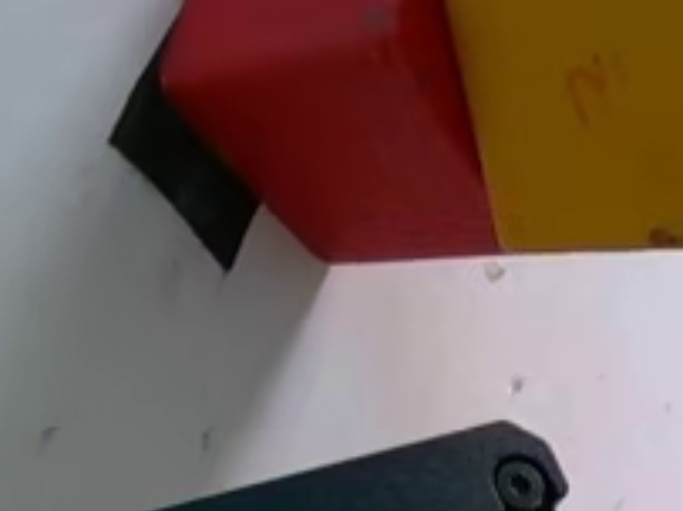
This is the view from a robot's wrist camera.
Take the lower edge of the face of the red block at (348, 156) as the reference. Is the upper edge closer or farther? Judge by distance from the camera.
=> Closer
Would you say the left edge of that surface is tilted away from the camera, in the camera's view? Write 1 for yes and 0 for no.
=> 1
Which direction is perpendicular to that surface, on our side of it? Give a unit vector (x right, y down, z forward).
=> (-0.37, 0.79, -0.48)
